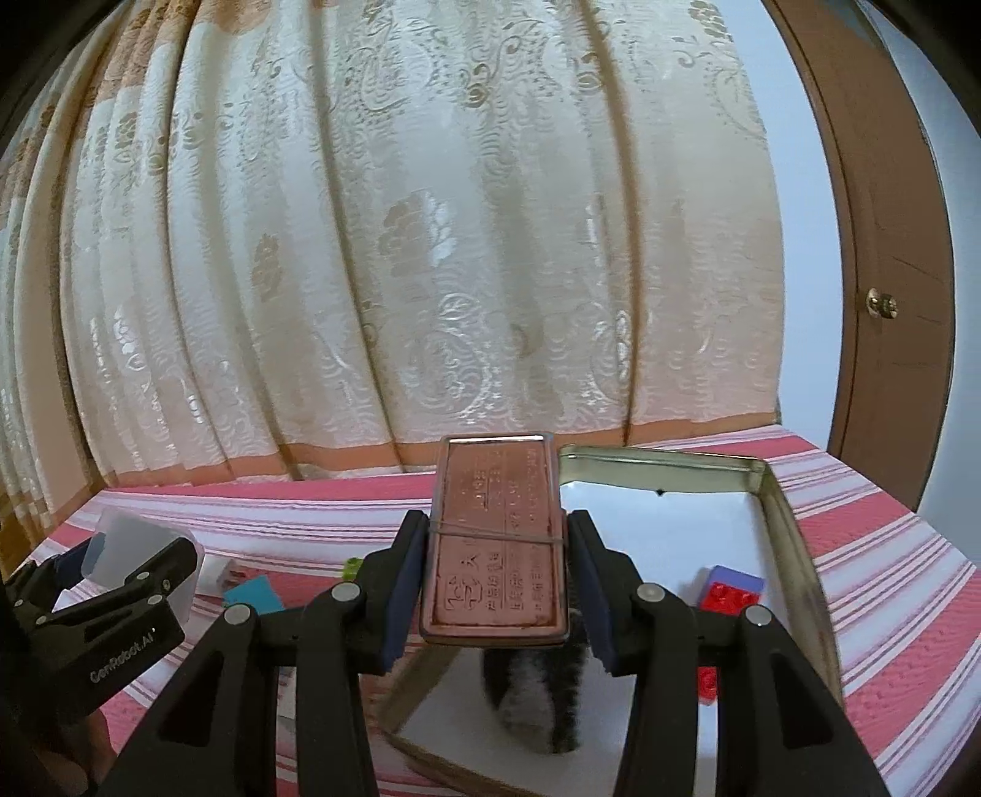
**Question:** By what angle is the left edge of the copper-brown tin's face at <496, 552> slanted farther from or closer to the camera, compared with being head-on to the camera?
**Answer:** farther by 4 degrees

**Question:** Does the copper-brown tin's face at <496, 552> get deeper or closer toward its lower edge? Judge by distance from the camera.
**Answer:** closer

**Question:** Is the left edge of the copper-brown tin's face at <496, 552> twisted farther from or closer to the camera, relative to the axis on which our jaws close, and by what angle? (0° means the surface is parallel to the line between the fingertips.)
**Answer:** farther by 4 degrees

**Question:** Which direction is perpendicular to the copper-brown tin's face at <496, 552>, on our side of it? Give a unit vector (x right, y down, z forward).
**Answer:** x=-0.07, y=-0.73, z=-0.68

